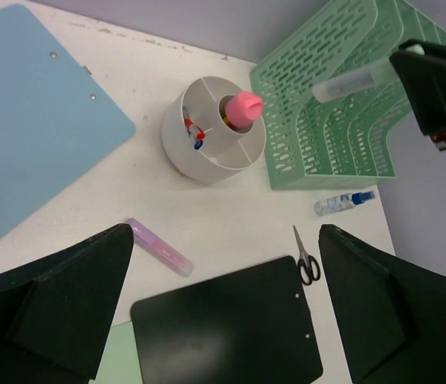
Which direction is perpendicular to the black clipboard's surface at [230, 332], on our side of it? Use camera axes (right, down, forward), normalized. [0.53, -0.27, -0.81]
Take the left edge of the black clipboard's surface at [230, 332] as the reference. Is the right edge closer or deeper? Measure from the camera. Deeper.
